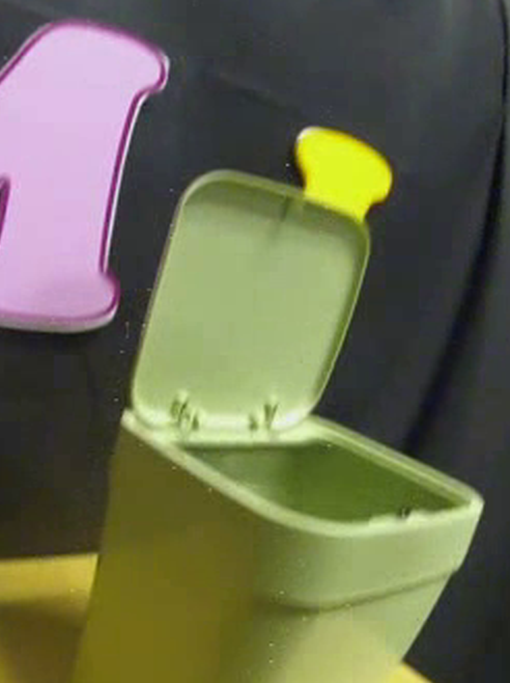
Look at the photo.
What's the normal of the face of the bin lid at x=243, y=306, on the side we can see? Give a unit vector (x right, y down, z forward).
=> x=0.63, y=0.30, z=-0.71
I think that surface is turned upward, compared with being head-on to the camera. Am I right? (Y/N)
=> N
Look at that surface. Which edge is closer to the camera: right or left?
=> left
